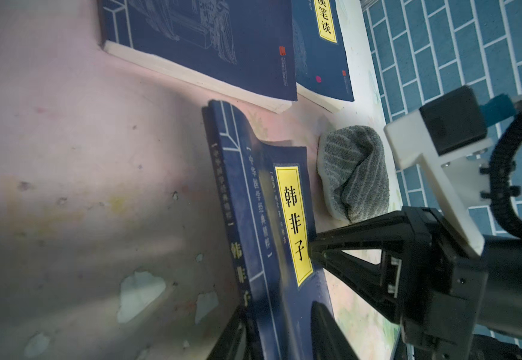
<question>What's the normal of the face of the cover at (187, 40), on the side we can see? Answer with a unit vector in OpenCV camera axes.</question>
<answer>[0.61, -0.16, -0.78]</answer>
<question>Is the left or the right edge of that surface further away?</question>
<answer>right</answer>
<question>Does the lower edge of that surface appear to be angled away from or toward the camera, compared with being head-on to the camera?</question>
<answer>toward</answer>
